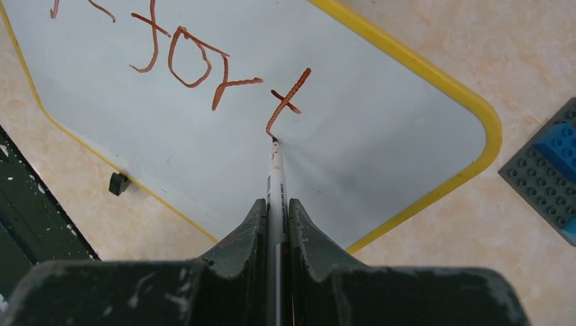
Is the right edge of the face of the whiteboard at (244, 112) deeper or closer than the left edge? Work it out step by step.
Normal (right, down, forward): [-0.45, 0.60, -0.66]
Result: Closer.

